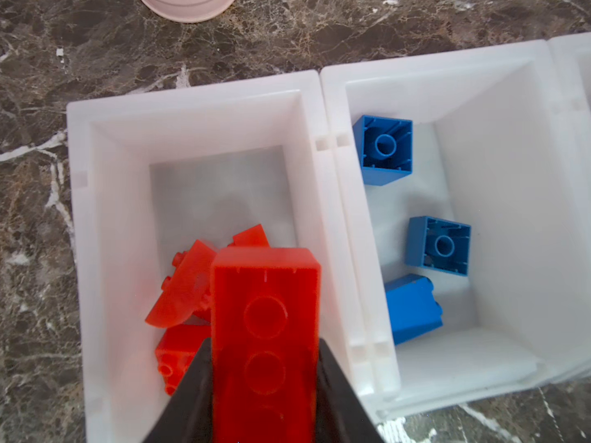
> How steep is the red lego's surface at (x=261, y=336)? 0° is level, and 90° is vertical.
13 degrees
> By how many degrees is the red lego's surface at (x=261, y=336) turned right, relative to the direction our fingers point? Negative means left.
2
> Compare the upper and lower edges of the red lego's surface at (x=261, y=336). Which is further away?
Lower
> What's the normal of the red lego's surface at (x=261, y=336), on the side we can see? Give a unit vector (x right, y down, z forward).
[0.16, 0.18, -0.97]
